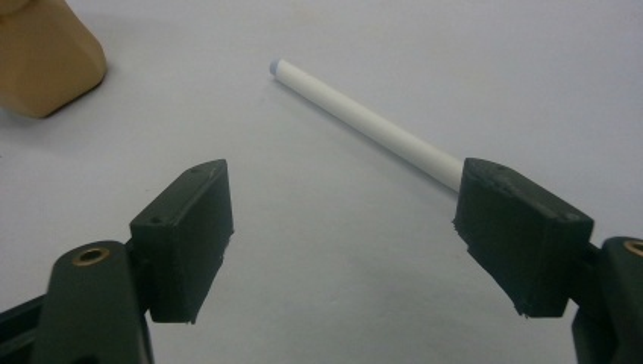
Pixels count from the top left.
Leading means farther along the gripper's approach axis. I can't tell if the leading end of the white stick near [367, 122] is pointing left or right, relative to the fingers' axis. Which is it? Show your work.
Ends: left [271, 64]; right [465, 180]
Axis, right to left (right, down, forward): x=-0.72, y=-0.54, z=0.44
Fingers: x=-0.01, y=-0.31, z=0.95
Result: left
